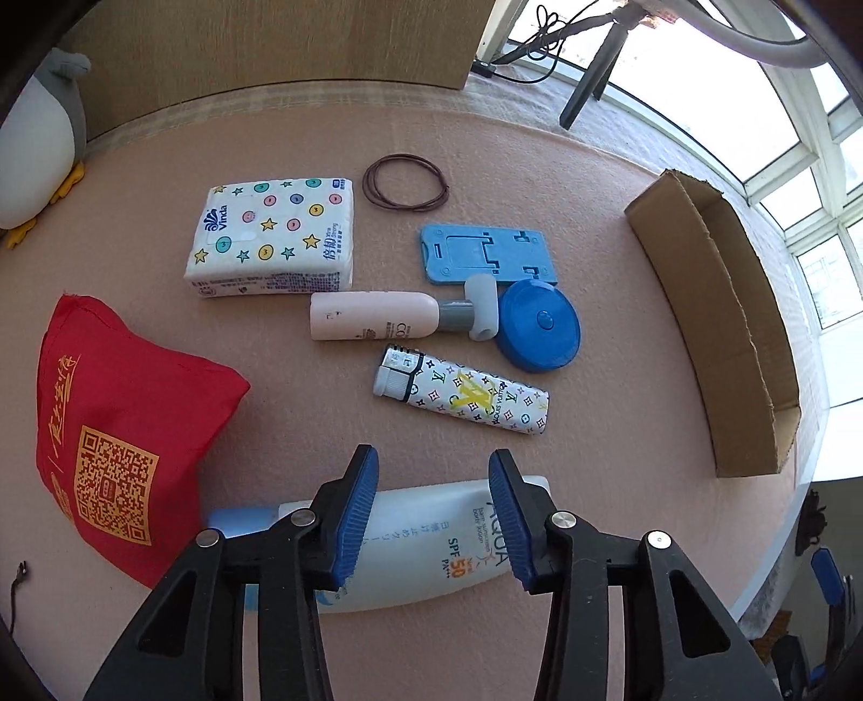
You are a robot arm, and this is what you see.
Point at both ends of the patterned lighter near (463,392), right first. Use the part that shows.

(548,416) and (378,368)

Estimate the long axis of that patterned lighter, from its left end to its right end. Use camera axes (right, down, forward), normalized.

x=0.94, y=0.28, z=0.17

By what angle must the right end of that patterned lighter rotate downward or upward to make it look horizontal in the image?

turn it 16 deg up

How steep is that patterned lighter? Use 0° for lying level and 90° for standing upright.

0 deg

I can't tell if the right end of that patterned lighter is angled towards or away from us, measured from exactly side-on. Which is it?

away

